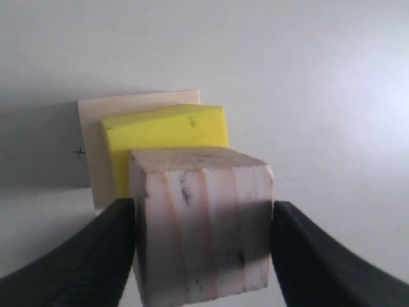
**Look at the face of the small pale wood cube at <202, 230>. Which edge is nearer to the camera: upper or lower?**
upper

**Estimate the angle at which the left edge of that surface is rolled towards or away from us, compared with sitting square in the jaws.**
towards by 18°

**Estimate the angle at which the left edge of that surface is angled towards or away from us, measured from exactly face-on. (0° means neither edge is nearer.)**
towards by 19°

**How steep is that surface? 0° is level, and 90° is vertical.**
5°

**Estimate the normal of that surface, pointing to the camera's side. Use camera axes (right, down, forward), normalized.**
x=0.31, y=0.12, z=-0.94

